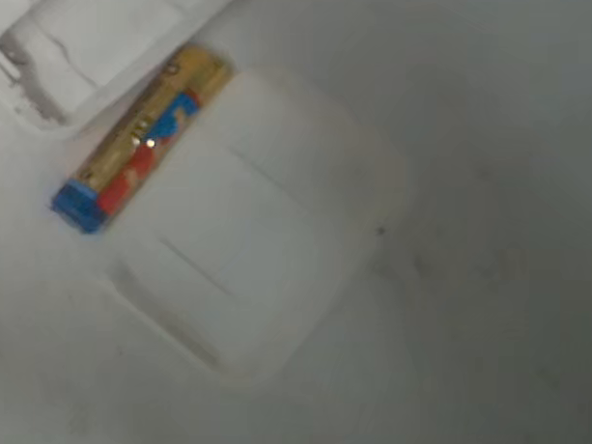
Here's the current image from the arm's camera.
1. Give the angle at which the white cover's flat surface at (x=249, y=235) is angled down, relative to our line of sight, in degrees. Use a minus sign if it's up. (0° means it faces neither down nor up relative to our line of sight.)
9
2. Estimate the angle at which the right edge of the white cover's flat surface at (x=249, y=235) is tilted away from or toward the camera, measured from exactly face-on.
Away by 29°
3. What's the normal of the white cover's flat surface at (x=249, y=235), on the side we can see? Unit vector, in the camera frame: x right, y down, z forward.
(0.51, 0.12, -0.85)
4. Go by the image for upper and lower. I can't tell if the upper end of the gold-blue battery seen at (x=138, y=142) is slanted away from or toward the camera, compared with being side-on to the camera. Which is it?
Away
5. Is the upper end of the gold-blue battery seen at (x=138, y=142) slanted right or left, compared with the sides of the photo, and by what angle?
Right by 39°
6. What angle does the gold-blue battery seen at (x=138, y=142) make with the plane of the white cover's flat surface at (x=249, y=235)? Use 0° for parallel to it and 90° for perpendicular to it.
1°
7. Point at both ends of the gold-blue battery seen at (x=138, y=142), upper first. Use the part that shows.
(x=212, y=52) and (x=70, y=224)
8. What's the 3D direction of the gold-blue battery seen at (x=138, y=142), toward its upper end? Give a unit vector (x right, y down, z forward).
(0.56, -0.79, 0.25)
